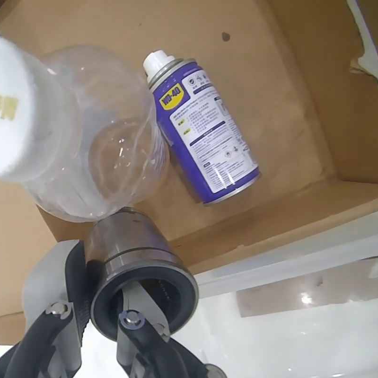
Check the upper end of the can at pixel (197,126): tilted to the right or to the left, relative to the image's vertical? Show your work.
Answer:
Ends: upper (156,48); lower (231,195)
Result: To the left.
